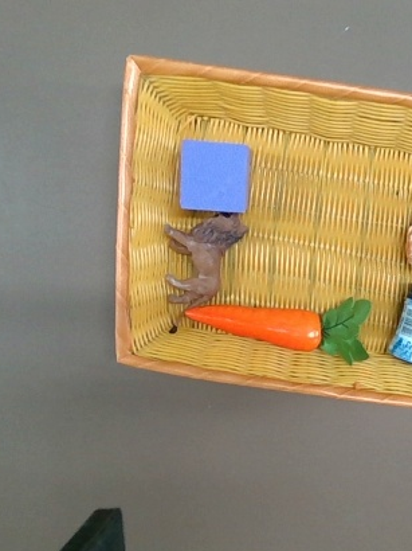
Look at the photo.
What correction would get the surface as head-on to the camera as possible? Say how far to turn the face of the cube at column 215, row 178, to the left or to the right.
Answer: turn it right by 5 degrees
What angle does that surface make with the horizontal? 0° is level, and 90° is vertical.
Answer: 6 degrees
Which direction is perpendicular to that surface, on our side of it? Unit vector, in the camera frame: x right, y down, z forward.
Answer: x=-0.11, y=0.12, z=-0.99
